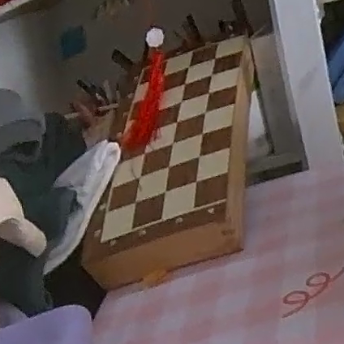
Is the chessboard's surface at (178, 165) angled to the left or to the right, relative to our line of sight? Left
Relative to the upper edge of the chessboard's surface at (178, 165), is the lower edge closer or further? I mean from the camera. Closer
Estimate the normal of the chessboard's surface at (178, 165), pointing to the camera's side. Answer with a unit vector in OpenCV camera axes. (-0.42, -0.67, -0.62)
